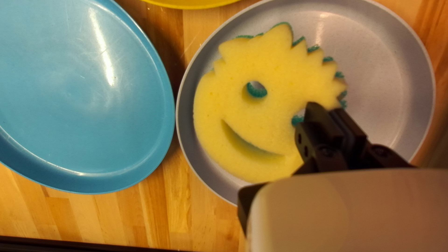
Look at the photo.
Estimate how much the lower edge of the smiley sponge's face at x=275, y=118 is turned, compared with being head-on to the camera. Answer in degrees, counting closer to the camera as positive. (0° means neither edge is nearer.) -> -19
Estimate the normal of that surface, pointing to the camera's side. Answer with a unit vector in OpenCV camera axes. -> (-0.14, 0.35, -0.93)
